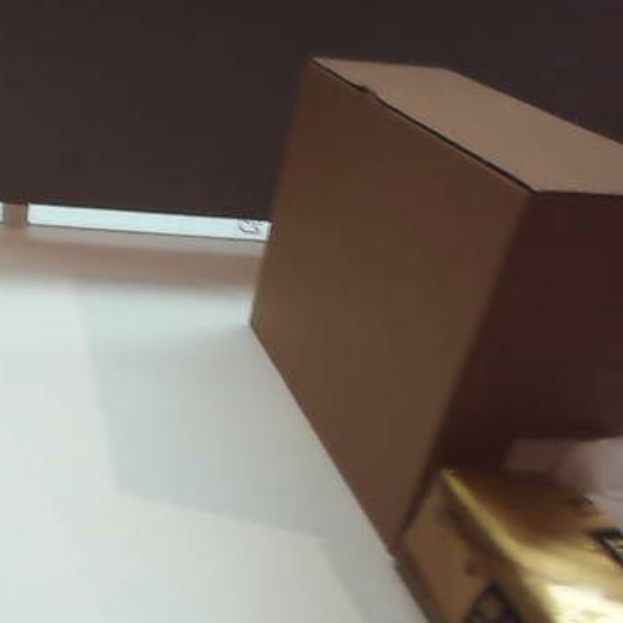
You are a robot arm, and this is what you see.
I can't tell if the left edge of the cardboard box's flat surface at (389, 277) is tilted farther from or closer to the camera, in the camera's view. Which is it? farther
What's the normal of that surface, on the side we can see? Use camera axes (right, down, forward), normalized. [-0.92, -0.04, -0.40]
